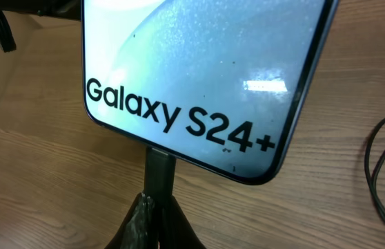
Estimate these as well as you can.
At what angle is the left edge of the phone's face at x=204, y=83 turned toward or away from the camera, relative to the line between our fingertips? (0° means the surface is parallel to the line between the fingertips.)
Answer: Away from the camera by 29°.
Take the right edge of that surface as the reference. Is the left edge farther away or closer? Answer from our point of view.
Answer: Farther away.
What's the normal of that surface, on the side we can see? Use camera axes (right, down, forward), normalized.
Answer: (-0.37, 0.24, -0.90)
